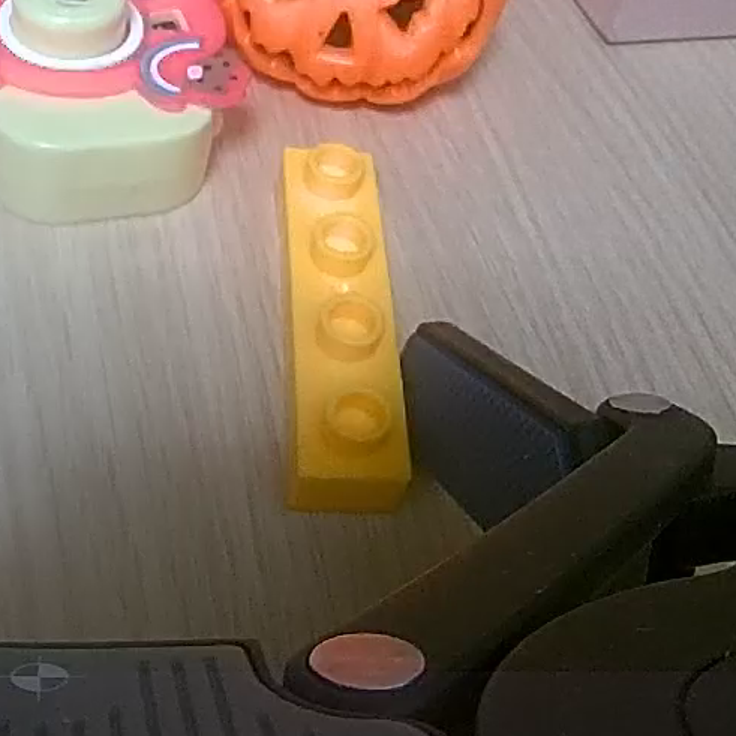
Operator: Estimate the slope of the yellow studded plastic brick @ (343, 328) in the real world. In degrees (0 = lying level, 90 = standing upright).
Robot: 1°
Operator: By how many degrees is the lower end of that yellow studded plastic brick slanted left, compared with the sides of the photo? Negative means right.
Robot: -5
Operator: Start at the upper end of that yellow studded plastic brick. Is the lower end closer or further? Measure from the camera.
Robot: Closer
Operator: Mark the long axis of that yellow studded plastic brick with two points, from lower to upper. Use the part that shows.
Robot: (356, 512) and (324, 144)
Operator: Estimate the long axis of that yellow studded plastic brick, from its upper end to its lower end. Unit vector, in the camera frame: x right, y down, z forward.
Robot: x=0.09, y=0.82, z=-0.56
